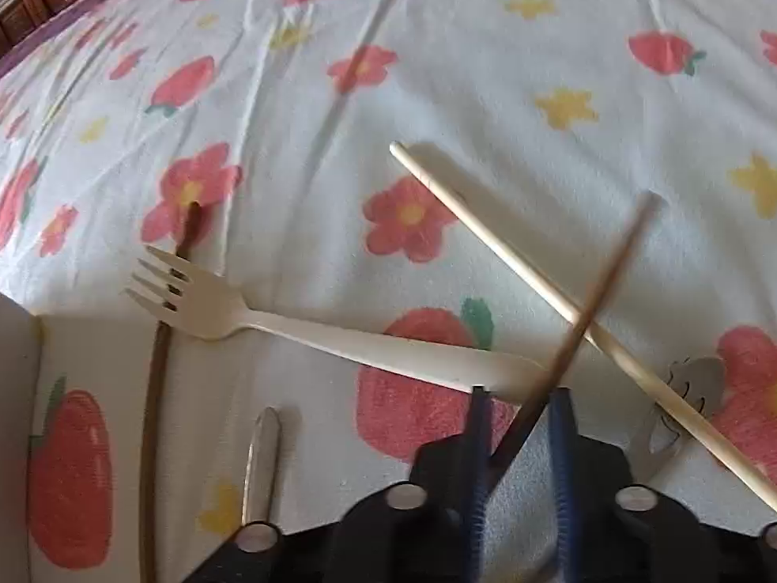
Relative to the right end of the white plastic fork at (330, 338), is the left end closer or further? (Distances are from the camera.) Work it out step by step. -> Ends: left (126, 281); right (540, 384)
Axis, right to left (right, down, forward): [-0.90, -0.16, 0.41]
Result: further
